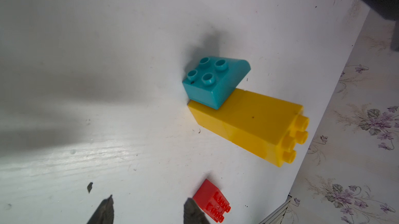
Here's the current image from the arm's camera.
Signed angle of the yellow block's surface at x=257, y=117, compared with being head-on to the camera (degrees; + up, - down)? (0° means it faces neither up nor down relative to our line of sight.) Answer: 36
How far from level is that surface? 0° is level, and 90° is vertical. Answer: 89°.
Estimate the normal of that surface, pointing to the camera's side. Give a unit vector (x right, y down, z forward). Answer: x=-0.30, y=-0.60, z=-0.74
